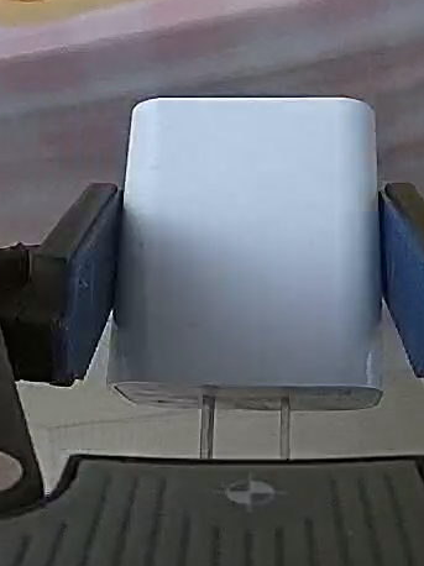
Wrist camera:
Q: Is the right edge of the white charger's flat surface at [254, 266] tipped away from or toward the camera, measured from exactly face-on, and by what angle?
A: toward the camera by 5 degrees
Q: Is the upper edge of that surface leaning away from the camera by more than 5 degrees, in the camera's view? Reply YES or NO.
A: YES
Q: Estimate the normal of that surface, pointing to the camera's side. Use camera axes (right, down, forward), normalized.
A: (-0.13, -0.22, -0.97)
